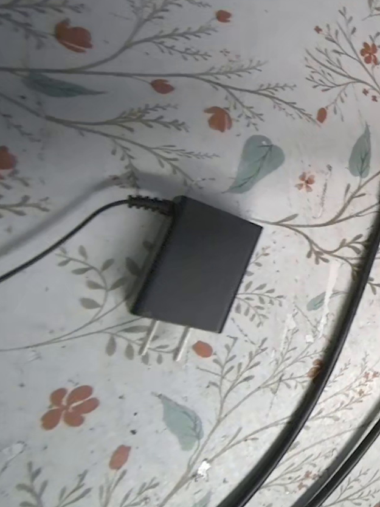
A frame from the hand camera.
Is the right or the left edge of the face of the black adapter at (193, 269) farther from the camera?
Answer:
The right edge.
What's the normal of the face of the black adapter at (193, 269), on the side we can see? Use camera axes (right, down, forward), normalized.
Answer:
x=0.16, y=0.06, z=-0.98
